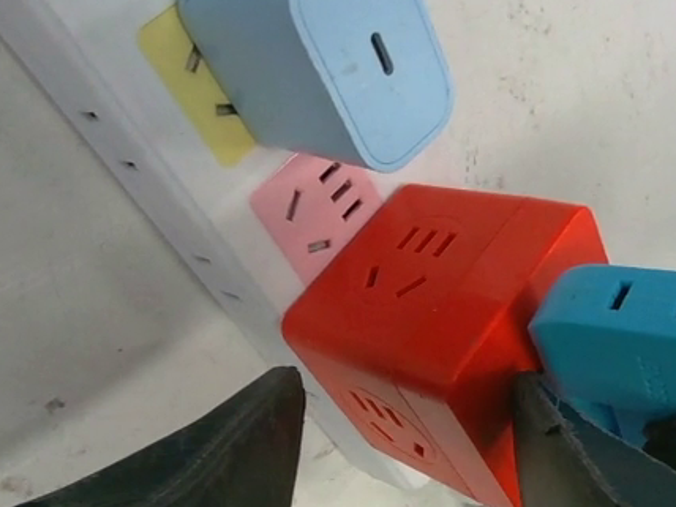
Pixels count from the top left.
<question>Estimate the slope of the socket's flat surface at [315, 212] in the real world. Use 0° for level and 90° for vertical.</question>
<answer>4 degrees</answer>
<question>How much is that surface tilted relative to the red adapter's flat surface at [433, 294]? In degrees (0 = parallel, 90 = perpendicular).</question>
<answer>86 degrees</answer>
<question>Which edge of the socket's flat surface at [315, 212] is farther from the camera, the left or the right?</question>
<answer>right</answer>
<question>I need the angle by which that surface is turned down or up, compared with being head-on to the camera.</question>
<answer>down by 6 degrees</answer>
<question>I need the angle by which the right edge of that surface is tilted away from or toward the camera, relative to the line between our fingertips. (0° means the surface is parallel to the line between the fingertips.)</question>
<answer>away by 44 degrees</answer>
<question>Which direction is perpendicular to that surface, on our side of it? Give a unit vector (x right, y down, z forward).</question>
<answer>(0.58, 0.13, -0.80)</answer>
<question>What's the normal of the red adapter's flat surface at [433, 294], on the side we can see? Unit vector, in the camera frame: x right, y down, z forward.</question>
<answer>(-0.45, -0.72, -0.53)</answer>
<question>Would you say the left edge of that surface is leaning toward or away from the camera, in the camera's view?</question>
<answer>away</answer>
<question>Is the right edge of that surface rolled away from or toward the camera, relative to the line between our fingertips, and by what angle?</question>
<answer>toward by 22 degrees</answer>
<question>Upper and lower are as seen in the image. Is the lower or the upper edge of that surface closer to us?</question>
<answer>lower</answer>
